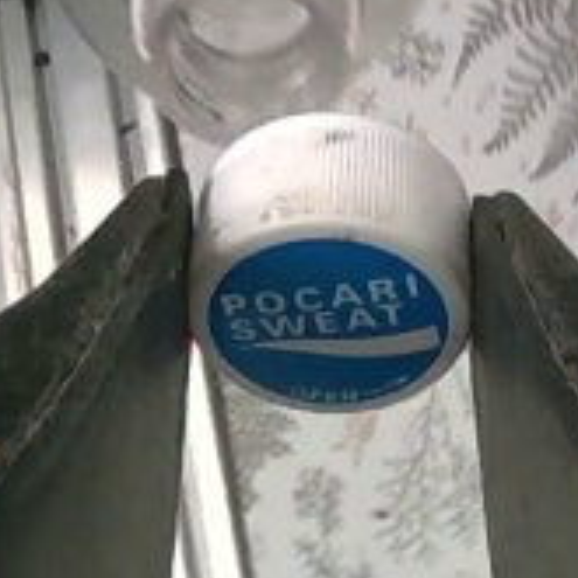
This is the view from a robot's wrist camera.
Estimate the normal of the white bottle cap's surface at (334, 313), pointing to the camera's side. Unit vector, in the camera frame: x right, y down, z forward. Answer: (-0.05, 0.68, -0.73)
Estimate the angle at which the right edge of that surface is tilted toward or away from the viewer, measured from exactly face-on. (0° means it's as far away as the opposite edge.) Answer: Toward by 2 degrees
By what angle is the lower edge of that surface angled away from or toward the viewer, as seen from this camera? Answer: Away by 44 degrees
